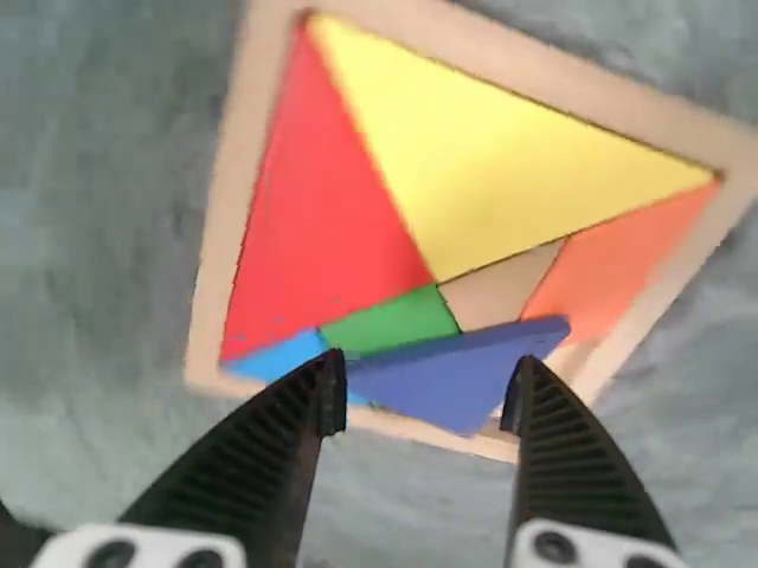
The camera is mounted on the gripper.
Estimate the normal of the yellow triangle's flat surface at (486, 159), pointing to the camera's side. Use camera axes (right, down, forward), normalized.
x=-0.03, y=0.57, z=-0.82
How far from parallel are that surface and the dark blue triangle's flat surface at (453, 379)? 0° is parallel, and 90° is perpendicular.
4 degrees
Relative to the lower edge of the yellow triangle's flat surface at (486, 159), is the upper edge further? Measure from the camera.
no
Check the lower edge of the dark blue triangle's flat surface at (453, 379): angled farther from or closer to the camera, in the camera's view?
farther
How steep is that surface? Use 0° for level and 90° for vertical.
5 degrees
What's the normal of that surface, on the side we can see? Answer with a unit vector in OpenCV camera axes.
x=-0.01, y=0.62, z=-0.78
